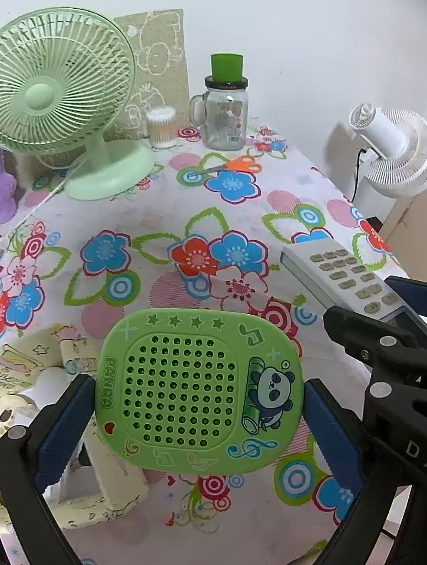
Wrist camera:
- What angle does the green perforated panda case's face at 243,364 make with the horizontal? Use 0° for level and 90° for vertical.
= 8°
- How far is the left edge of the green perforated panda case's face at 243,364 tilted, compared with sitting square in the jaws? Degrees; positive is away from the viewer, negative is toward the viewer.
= 2
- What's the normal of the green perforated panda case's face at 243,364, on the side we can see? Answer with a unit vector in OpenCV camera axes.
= (0.04, -0.39, -0.92)
